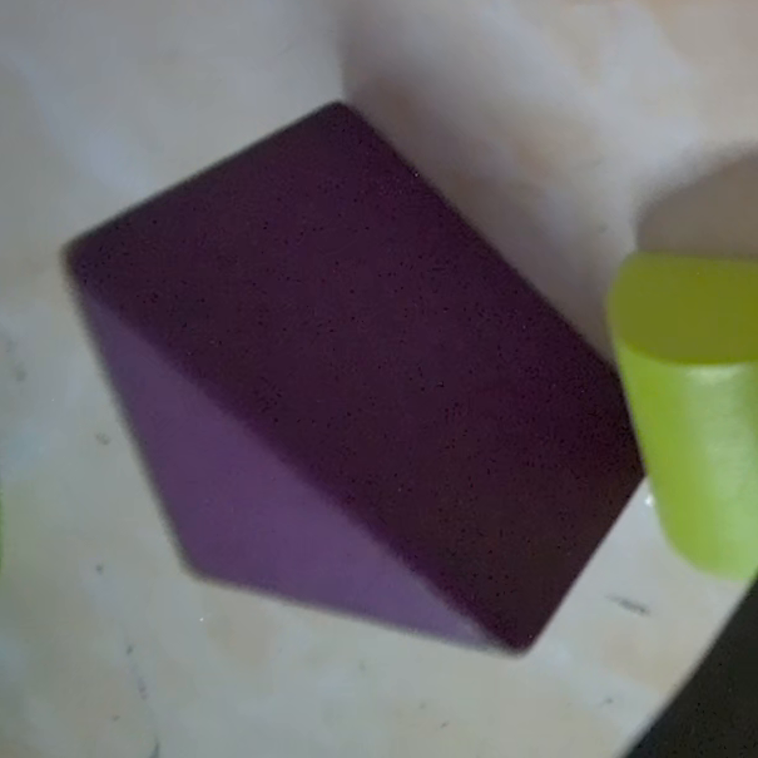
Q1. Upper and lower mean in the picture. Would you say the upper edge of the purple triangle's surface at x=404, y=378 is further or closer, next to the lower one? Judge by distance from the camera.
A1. Further.

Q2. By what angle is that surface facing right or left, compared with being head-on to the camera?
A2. 17° right.

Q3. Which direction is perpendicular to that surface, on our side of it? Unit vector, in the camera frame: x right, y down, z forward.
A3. [0.26, -0.31, -0.92]

